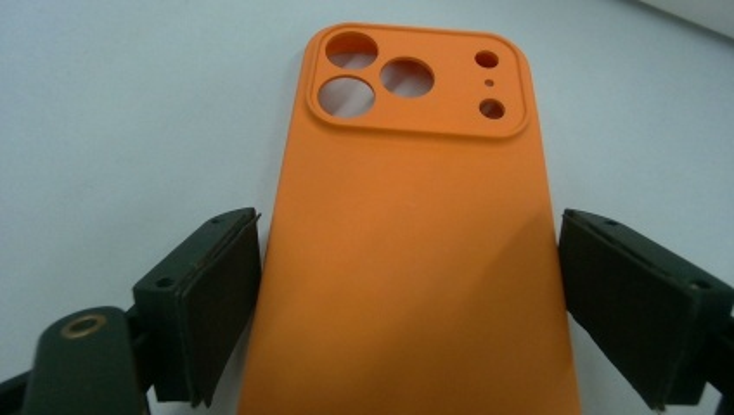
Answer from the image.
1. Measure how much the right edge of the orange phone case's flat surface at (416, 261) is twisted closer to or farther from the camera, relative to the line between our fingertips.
farther by 1 degree
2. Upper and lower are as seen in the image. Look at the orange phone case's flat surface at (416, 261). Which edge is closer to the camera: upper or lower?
lower
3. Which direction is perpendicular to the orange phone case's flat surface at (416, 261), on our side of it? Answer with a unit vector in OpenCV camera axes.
(0.02, -0.39, -0.92)
